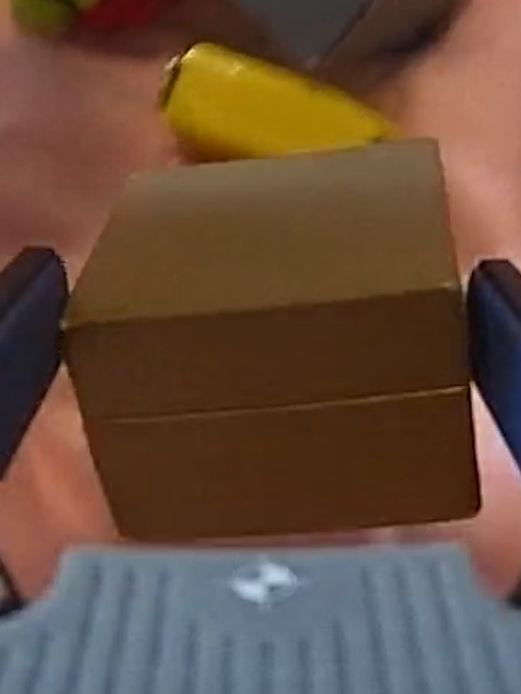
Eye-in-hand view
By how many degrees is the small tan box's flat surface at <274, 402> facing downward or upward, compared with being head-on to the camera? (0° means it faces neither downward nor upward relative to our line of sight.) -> down by 34 degrees
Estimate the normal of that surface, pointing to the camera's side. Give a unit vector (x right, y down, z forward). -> (-0.08, 0.52, -0.85)
